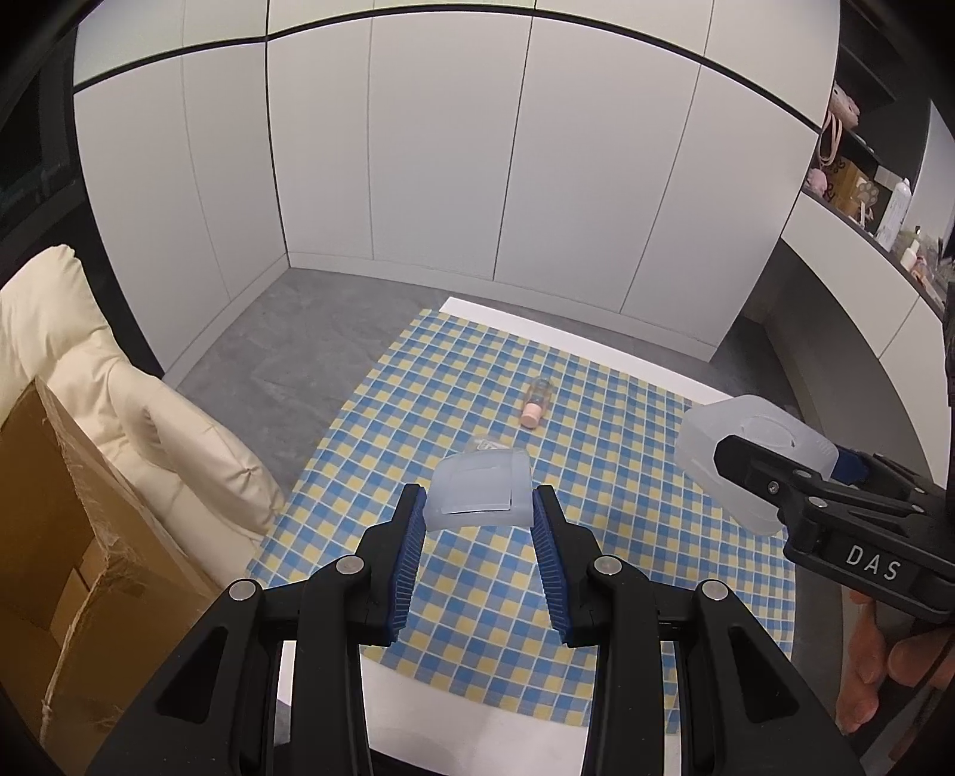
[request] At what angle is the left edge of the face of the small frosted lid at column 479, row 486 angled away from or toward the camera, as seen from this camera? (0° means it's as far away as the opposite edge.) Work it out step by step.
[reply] Normal (right, down, forward): [-0.01, -0.68, -0.74]
Result: Away by 1 degree.
